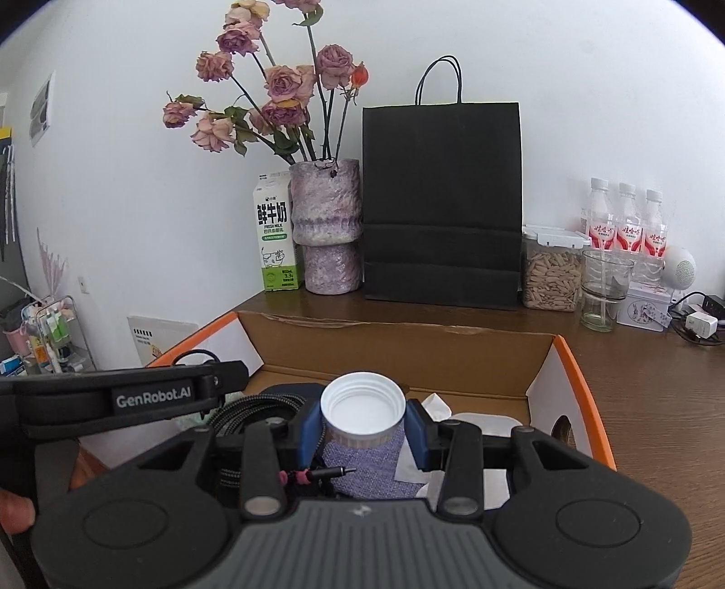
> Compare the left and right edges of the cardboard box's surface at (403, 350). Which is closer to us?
Right
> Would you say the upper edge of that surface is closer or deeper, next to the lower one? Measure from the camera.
Closer
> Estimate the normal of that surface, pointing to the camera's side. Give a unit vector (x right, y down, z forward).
[-0.30, 0.32, -0.90]
